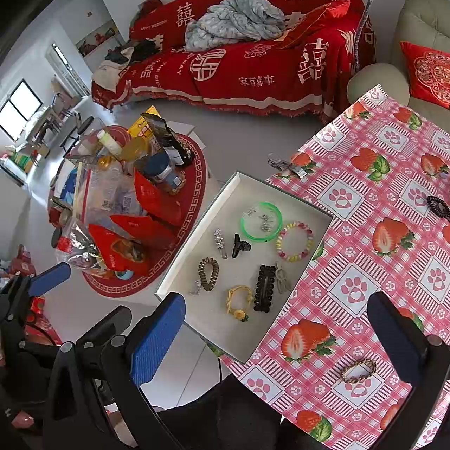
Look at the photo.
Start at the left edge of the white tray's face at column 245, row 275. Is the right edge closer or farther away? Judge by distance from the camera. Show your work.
Normal (right, down, forward): [-0.33, -0.37, -0.87]
Result: Closer.
